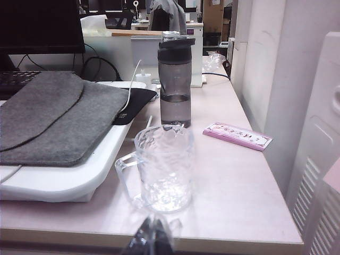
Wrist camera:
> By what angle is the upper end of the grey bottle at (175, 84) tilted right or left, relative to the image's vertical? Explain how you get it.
Ends: upper (175, 39); lower (175, 127)
Result: 0°
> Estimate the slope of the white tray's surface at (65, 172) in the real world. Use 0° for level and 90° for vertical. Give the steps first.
Normal (right, down, forward): [-0.04, -0.89, -0.46]
Up: [-0.02, -0.89, -0.46]
Result: 1°
